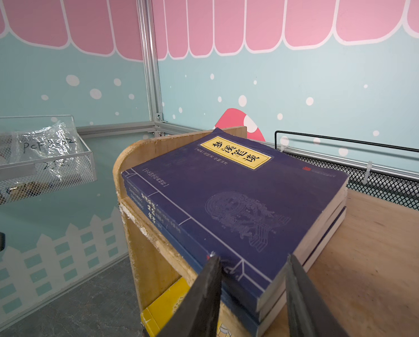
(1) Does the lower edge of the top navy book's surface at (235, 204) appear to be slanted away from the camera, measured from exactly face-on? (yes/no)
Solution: no
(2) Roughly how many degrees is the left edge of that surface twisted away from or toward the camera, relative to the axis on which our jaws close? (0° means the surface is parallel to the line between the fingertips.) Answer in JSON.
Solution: {"direction": "away", "degrees": 3}
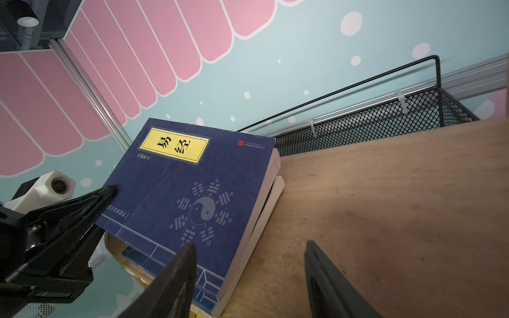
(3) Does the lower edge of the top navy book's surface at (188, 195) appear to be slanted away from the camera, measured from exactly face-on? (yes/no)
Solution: no
